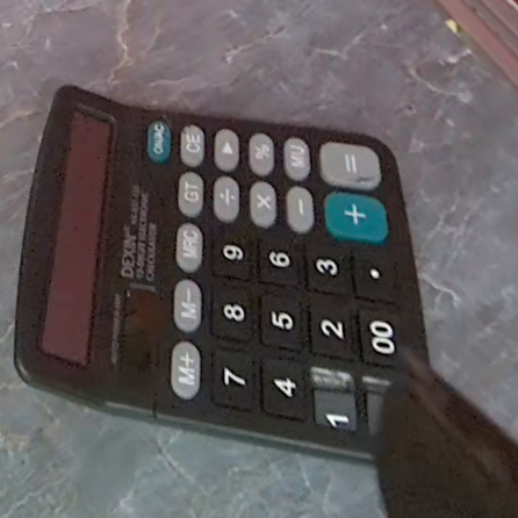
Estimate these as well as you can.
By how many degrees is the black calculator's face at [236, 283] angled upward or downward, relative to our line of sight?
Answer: 22 deg up
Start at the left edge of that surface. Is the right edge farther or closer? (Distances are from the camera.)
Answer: farther
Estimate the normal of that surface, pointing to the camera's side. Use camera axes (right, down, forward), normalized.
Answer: x=0.17, y=-0.40, z=-0.90
